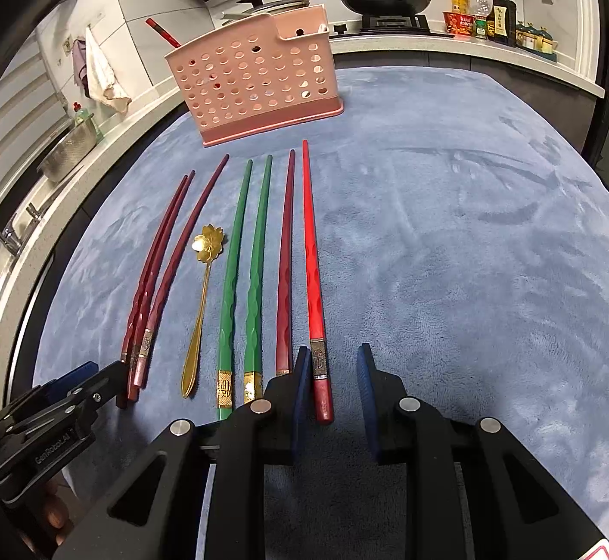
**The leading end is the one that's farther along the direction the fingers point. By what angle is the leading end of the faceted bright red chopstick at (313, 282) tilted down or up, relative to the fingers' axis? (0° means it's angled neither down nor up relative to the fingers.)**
43° up

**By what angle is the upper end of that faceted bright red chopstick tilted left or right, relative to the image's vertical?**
4° left

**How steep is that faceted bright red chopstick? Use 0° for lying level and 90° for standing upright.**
1°

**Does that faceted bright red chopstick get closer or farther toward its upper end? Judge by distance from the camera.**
farther

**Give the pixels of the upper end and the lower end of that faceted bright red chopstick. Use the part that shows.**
(305, 140) and (326, 424)

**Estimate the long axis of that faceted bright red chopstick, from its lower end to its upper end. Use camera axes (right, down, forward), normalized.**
(-0.04, -0.82, 0.57)

